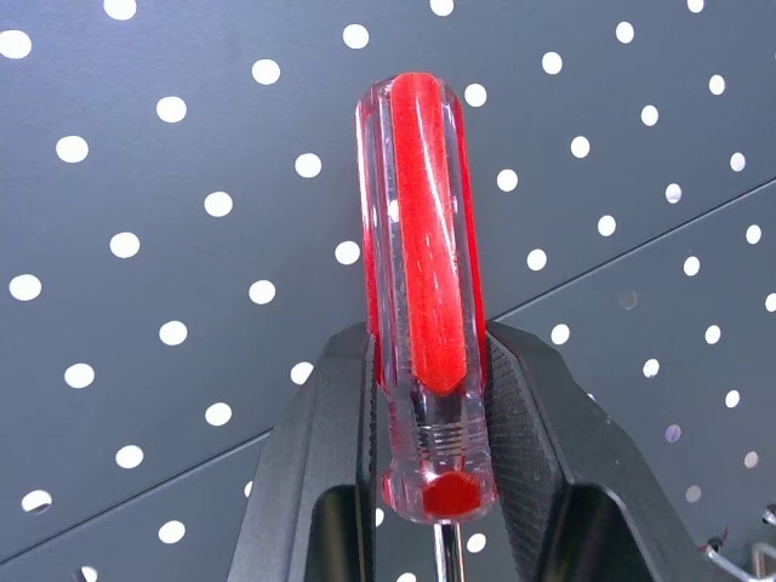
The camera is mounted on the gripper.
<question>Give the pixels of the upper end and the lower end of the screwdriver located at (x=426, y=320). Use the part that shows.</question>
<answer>(x=398, y=74) and (x=455, y=581)</answer>
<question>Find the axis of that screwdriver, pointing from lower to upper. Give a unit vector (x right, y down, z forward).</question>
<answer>[-0.10, -0.99, 0.10]</answer>
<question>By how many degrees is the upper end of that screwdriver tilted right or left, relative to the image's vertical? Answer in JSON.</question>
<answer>{"direction": "left", "degrees": 6}</answer>
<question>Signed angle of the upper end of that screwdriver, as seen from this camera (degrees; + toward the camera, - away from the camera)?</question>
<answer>-3</answer>
